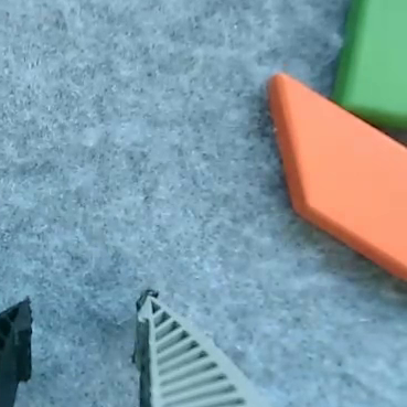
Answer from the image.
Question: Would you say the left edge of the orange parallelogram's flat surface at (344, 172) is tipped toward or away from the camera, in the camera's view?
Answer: Toward the camera.

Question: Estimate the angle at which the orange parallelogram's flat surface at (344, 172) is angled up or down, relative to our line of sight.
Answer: Up by 9 deg.

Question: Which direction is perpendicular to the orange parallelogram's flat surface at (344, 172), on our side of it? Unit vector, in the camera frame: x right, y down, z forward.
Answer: (0.16, -0.10, -0.98)

